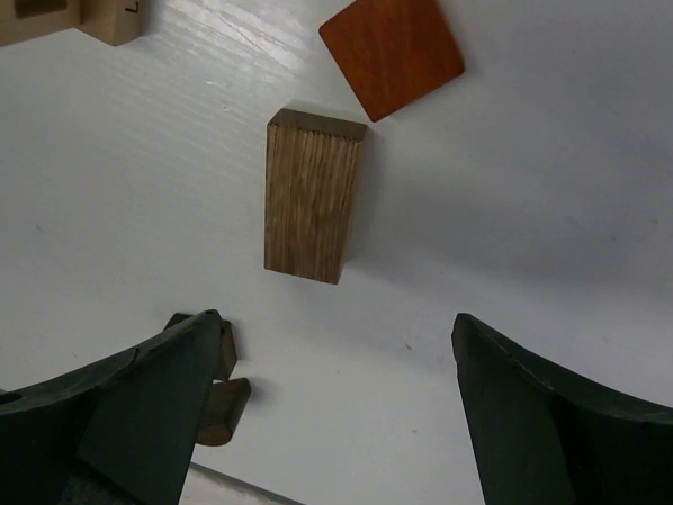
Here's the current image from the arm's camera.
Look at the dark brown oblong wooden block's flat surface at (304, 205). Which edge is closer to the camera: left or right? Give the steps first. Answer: Normal (right, down, forward): (-0.19, 0.57, -0.80)
Result: Right.
